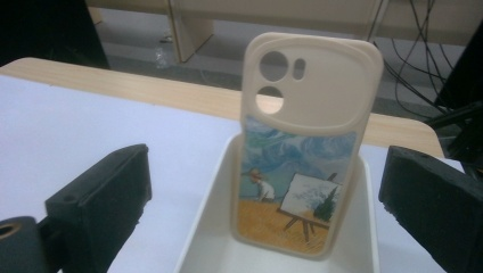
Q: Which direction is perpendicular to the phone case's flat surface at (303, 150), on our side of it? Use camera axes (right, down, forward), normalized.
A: x=-0.24, y=0.37, z=-0.90
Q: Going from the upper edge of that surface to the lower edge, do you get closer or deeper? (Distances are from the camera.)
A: deeper
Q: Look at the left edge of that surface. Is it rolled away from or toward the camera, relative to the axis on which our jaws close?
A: away
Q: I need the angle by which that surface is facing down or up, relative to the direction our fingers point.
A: down by 5°
